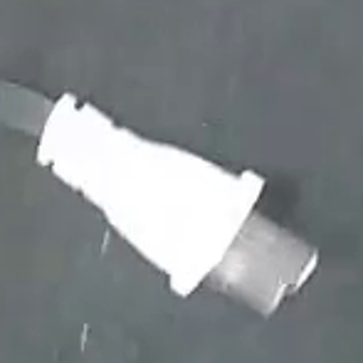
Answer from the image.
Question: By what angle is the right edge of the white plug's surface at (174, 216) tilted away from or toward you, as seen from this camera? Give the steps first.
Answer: Normal (right, down, forward): (0.01, 0.37, -0.93)
Result: 0 degrees

